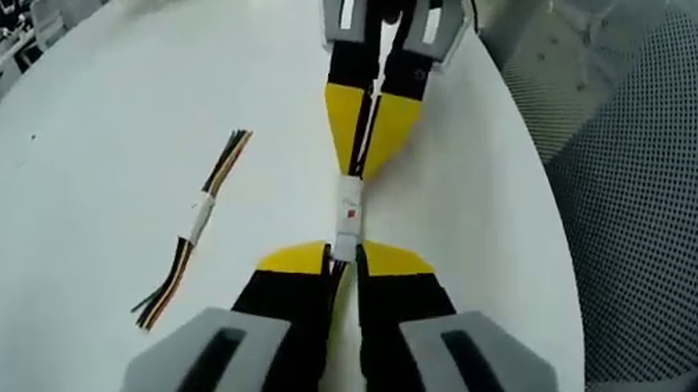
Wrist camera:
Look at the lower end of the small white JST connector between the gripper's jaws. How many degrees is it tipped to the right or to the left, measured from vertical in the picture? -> 4 degrees left
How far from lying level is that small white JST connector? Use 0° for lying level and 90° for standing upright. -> 5 degrees
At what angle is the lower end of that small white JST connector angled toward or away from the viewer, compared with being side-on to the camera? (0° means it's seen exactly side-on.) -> 32 degrees toward
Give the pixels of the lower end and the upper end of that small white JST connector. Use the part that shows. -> (346, 262) and (351, 177)
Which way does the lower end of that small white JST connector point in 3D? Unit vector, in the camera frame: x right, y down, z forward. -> [-0.05, 0.81, -0.59]
